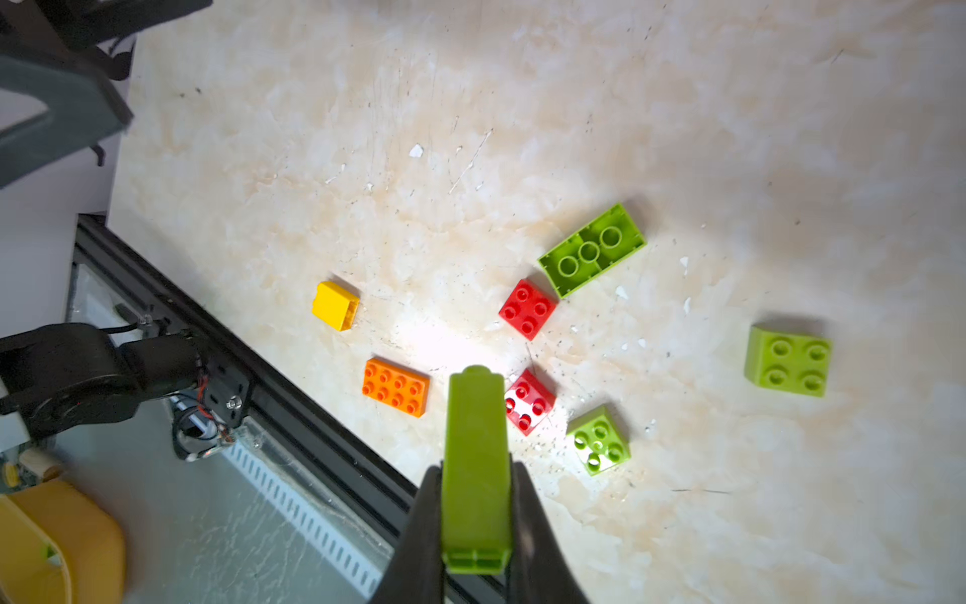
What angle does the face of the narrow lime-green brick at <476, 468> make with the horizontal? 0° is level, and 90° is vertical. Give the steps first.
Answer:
Normal (right, down, forward): x=0.05, y=-0.67, z=-0.74
Up: x=-0.33, y=0.10, z=-0.94
Result: 52°.
